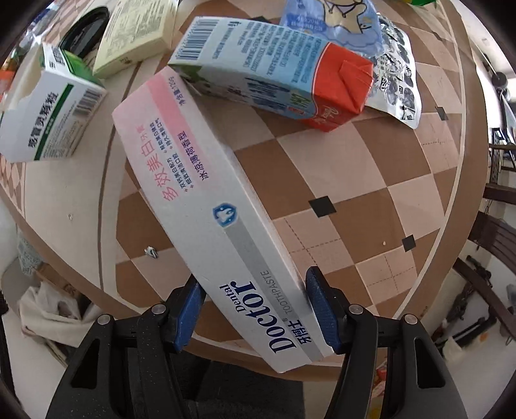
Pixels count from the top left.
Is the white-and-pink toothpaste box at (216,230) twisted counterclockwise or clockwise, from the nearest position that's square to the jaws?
Counterclockwise

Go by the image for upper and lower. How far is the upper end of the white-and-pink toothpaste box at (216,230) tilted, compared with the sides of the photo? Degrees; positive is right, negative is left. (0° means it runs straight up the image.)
-31

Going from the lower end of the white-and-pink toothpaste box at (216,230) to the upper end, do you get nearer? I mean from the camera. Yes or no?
Yes

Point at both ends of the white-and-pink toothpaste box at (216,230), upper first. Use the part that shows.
(137,80) and (313,369)

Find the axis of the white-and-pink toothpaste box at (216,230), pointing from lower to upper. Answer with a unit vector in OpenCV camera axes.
x=-0.48, y=-0.86, z=-0.17

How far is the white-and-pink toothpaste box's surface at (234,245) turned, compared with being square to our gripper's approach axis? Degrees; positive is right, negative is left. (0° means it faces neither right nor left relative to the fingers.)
-2

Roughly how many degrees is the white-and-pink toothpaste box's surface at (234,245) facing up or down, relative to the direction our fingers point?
0 deg

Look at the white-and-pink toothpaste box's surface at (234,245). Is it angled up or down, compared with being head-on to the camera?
Down

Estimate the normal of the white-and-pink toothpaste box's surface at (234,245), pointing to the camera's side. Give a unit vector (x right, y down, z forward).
x=-0.02, y=0.21, z=-0.98

